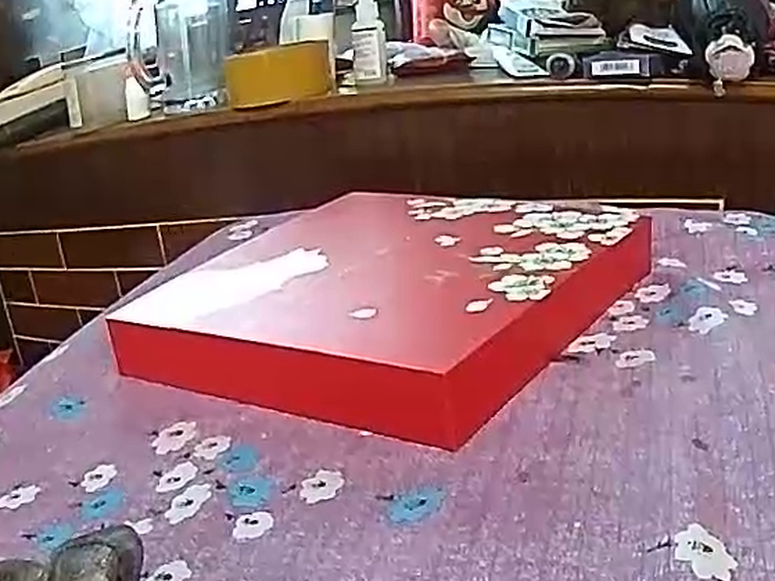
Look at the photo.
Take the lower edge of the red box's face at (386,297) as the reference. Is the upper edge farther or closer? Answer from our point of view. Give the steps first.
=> Normal (right, down, forward): x=-0.13, y=-0.93, z=-0.36
Result: farther
